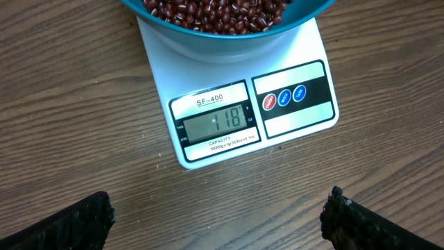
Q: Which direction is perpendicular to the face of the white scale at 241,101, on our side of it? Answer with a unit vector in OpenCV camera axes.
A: (0.11, 0.05, -0.99)
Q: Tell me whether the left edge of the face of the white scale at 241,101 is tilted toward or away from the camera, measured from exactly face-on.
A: toward
